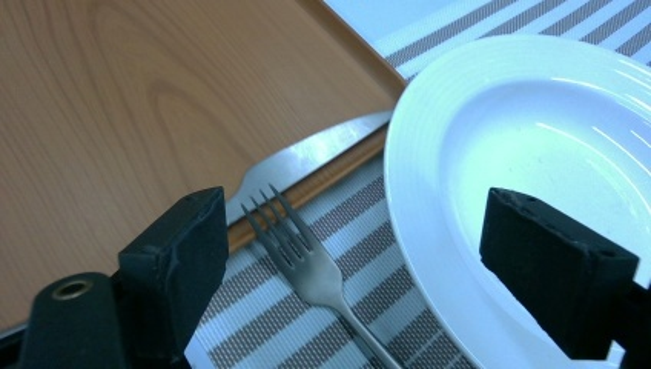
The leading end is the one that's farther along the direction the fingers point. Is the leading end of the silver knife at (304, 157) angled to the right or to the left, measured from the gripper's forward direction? to the right
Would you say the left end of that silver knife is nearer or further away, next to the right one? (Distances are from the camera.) nearer
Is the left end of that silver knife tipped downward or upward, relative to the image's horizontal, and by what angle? downward by 27 degrees
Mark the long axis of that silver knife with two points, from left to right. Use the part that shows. (215, 203) and (392, 111)
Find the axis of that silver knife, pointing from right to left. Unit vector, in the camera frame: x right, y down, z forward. [-0.83, 0.46, -0.30]
